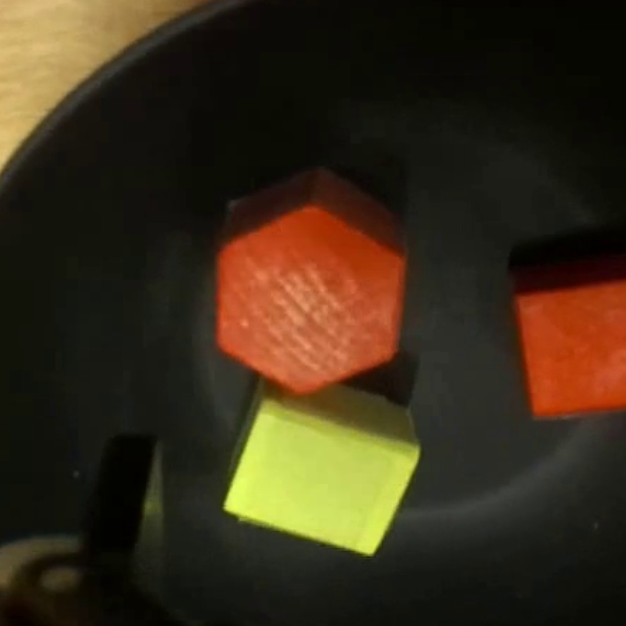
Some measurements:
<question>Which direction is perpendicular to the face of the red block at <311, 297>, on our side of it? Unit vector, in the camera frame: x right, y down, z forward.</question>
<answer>[0.01, 0.35, -0.94]</answer>
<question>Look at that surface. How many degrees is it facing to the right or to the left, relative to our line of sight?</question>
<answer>Right by 1°.</answer>
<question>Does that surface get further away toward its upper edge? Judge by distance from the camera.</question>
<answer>Nope.</answer>
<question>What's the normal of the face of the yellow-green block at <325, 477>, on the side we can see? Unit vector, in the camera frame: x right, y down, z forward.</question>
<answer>[0.00, 0.37, -0.93]</answer>
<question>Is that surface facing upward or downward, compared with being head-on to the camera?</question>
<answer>Down.</answer>
